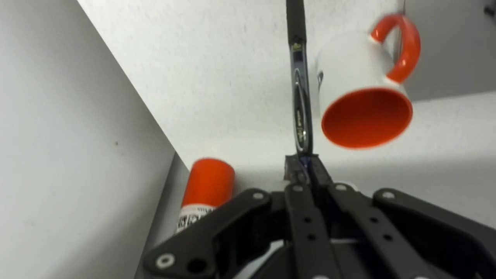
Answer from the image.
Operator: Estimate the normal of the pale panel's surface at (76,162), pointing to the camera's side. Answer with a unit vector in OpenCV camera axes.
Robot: (0.97, -0.03, -0.26)
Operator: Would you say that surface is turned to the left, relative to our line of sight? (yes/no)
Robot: no
